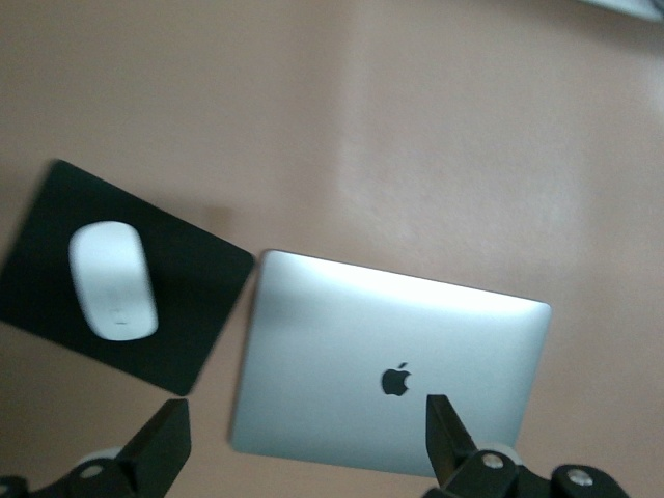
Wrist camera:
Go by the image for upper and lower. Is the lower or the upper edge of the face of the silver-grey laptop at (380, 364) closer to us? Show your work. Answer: Normal (right, down, forward): x=0.09, y=0.12, z=-0.99
Result: The upper edge
